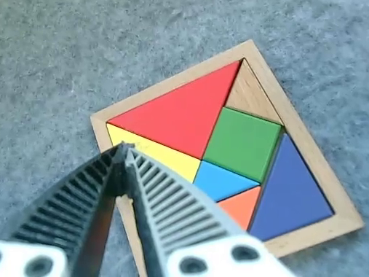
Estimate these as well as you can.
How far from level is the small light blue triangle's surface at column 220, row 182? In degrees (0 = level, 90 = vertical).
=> 1 degree
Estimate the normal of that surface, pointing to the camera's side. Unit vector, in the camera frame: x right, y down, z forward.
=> x=-0.13, y=-0.22, z=-0.97
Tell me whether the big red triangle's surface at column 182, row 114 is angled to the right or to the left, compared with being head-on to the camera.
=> to the left
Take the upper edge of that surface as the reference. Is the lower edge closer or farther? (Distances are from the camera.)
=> closer
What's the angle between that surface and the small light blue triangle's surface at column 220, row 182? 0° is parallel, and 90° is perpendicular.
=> 1 degree
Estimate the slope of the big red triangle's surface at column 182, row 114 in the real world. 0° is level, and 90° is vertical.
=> 0 degrees
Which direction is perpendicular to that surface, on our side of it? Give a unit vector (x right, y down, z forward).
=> x=-0.14, y=-0.23, z=-0.96
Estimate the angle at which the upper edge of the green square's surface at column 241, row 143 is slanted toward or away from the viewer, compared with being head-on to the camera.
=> 12 degrees away from the viewer
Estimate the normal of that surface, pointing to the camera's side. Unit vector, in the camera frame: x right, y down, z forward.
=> x=-0.13, y=-0.22, z=-0.97
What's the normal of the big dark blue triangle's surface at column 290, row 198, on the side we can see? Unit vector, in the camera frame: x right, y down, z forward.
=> x=-0.11, y=-0.21, z=-0.97
